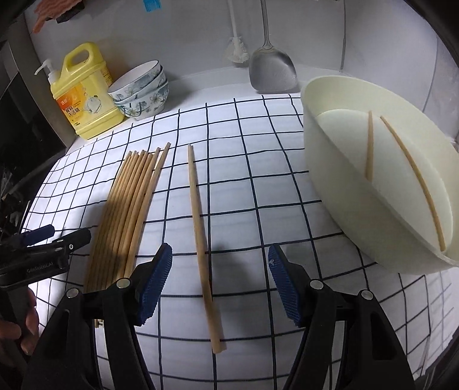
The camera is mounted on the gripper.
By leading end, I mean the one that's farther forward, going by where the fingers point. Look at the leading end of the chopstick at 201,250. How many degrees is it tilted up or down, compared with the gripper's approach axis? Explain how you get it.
Ends: upper 189,144; lower 218,353
Axis, lower to upper (right, down, forward): [-0.20, -0.79, 0.58]
Fingers: [-0.05, -0.21, 0.98]
Result: up by 41°
